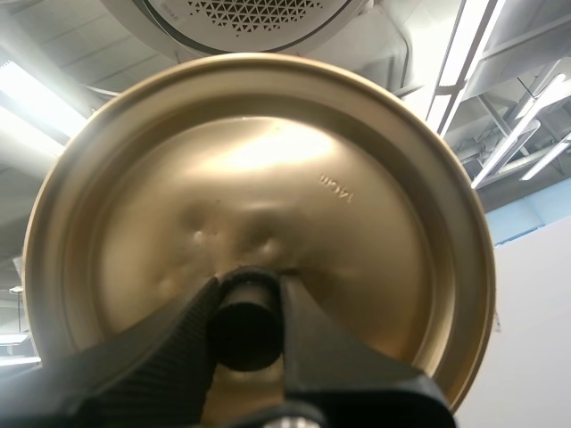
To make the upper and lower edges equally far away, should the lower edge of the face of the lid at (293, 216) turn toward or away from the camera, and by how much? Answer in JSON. {"turn": "toward", "degrees": 5}
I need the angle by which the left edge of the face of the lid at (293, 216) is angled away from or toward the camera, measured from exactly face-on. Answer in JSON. {"direction": "away", "degrees": 2}
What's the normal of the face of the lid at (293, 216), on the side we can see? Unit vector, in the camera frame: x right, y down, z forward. (-0.05, 0.08, -1.00)
